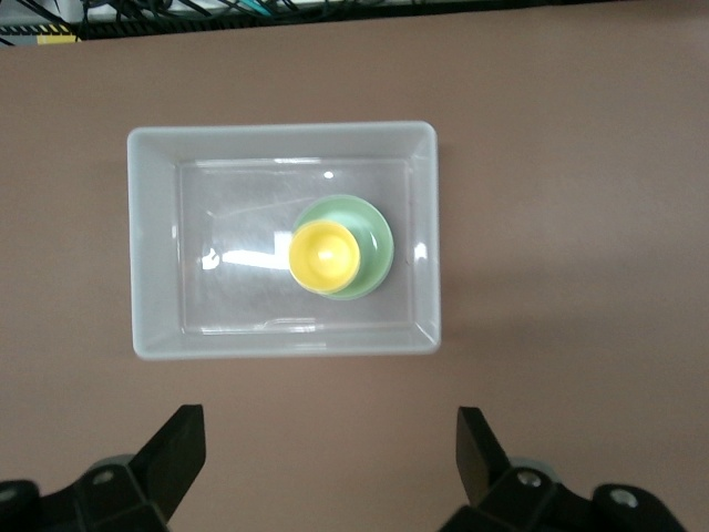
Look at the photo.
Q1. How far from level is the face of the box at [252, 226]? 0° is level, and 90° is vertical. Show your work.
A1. Normal (right, down, forward): (0.02, 0.02, -1.00)
Up: (0.01, 0.00, -1.00)
Result: 1°

